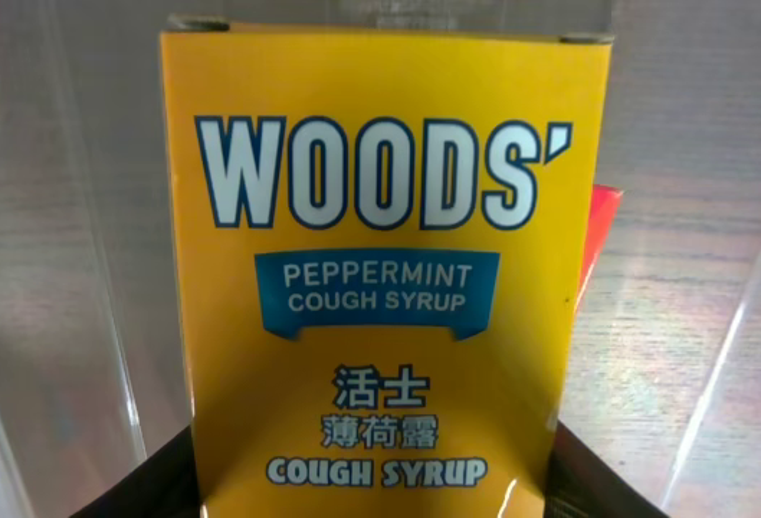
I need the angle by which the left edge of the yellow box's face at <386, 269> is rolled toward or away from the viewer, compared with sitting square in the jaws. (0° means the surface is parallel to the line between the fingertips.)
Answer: Toward by 1°
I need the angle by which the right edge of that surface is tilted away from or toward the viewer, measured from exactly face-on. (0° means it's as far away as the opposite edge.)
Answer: Away by 5°
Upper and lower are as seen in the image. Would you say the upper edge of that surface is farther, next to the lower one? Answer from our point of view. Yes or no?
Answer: No
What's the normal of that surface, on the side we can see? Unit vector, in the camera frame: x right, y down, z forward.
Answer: x=0.07, y=0.23, z=-0.97
